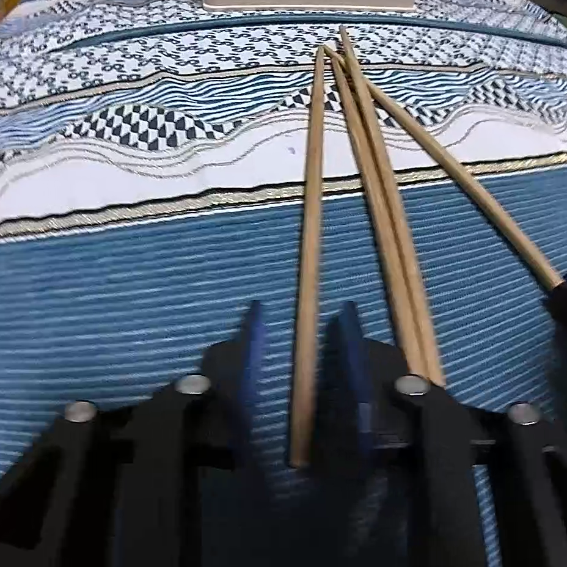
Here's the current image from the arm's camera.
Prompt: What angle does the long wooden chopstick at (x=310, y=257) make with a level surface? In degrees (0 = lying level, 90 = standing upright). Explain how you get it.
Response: Ends: upper (x=319, y=46); lower (x=299, y=467)
Axis, lower to upper (right, down, forward): (0.08, -0.90, 0.44)
Up: (0.06, -0.43, -0.90)
Result: 0 deg

